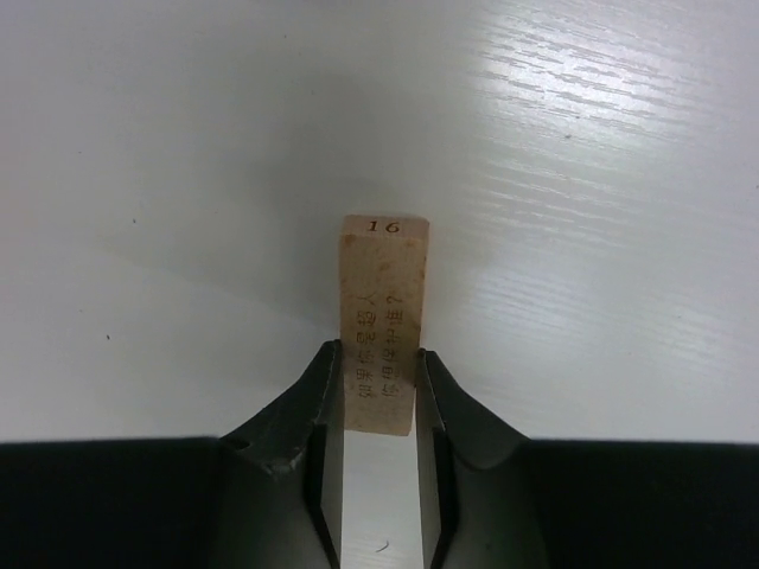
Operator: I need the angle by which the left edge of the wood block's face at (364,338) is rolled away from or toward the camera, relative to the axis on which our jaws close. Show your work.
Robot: Normal (right, down, forward): (-0.08, 0.47, -0.88)
Line between the fingertips: (1.00, -0.01, -0.01)
Result: Away by 4°.
